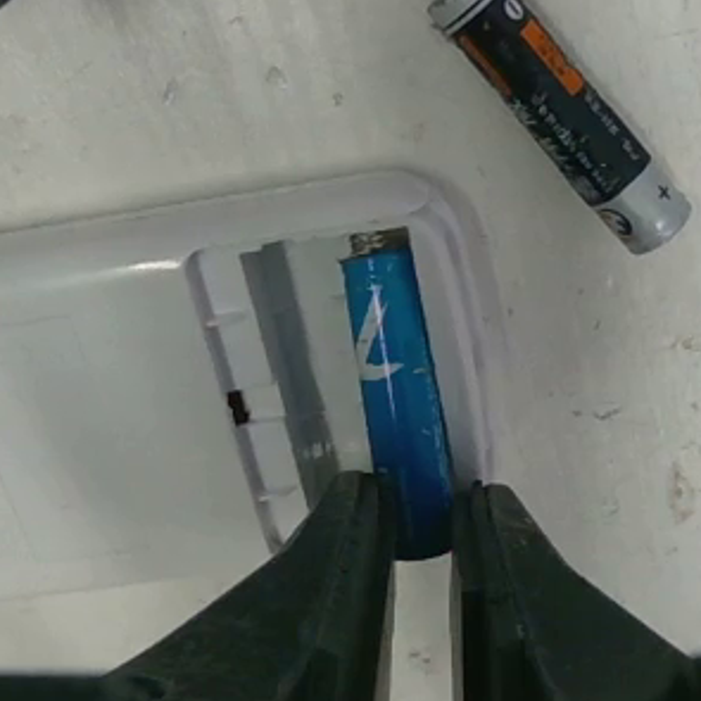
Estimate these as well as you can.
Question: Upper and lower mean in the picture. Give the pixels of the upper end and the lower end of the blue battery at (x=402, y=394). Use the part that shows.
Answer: (x=372, y=233) and (x=432, y=555)

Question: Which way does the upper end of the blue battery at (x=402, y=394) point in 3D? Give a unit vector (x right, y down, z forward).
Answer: x=-0.19, y=-0.97, z=-0.18

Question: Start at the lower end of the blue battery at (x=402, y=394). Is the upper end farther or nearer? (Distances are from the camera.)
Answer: nearer

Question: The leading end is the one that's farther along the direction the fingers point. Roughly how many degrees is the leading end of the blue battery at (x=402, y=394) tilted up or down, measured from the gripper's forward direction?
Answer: 53° up

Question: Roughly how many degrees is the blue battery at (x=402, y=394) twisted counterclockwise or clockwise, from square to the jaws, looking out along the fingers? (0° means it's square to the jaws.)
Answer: 12° counterclockwise

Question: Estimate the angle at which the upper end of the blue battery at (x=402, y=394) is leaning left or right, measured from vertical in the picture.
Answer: 11° left

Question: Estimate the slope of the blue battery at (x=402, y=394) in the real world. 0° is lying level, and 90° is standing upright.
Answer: 15°

